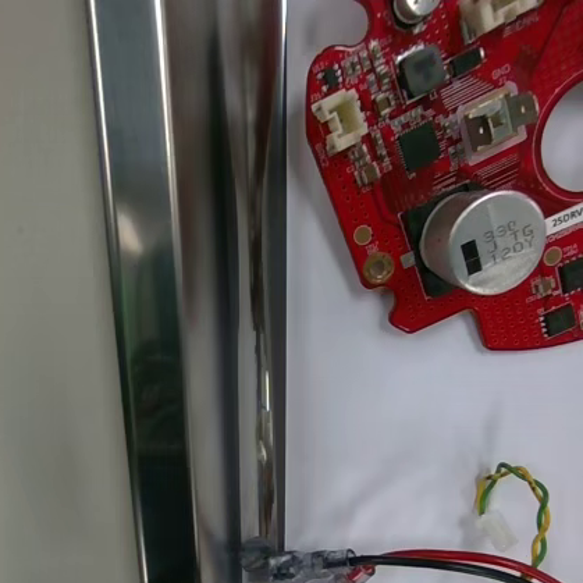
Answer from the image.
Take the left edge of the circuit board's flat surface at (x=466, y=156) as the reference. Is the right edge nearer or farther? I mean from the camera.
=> farther
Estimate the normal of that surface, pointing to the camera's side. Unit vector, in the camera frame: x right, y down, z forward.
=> x=0.14, y=0.17, z=-0.97
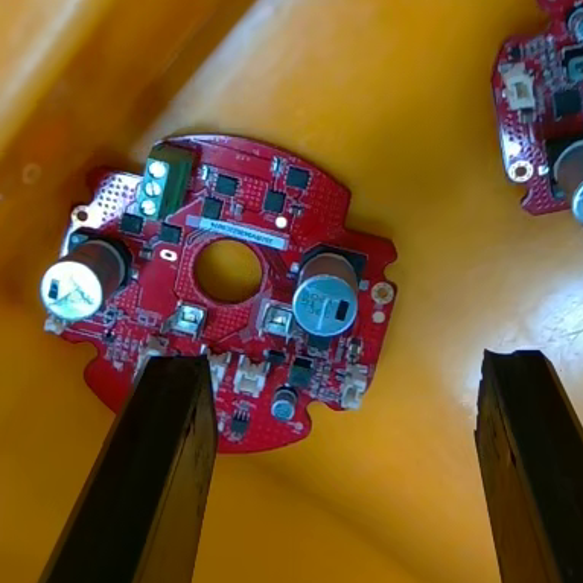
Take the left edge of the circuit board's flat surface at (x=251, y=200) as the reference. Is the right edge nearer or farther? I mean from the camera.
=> nearer
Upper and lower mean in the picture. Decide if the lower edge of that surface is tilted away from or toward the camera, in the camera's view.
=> away from the camera
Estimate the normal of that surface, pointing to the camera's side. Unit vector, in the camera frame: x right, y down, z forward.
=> x=-0.12, y=0.42, z=-0.90
